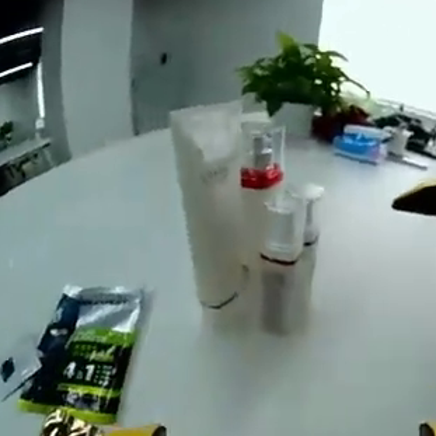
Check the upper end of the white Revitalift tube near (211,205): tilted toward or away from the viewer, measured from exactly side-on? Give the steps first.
Ends: upper (202,103); lower (225,307)
Axis, lower to upper (right, down, forward): x=-0.11, y=-0.89, z=-0.44
Result: toward
